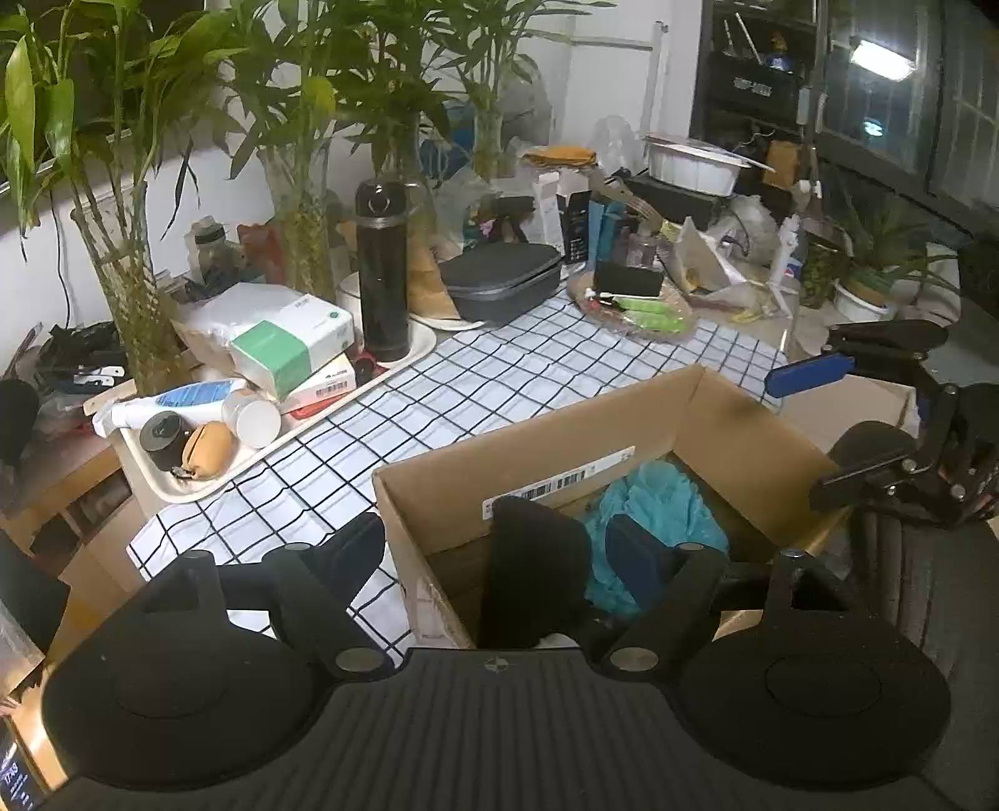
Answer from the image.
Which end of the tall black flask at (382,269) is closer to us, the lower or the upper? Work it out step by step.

Ends: upper (381,178); lower (386,361)
Axis, lower to upper (right, down, forward): [0.09, -0.79, -0.61]
Result: Upper.

